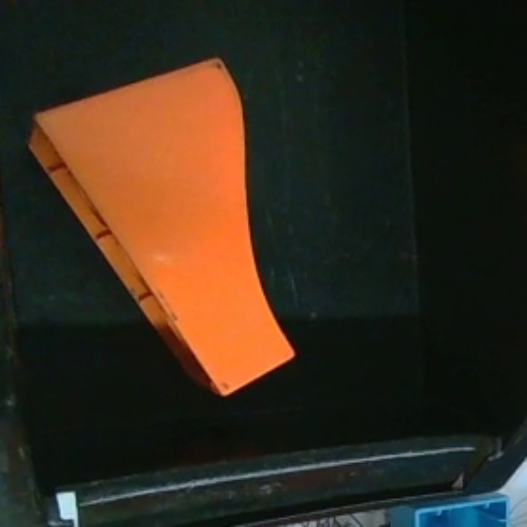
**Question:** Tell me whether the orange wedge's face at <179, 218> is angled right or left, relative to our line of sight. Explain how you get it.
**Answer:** Normal (right, down, forward): x=0.27, y=-0.05, z=-0.96
Result: Right

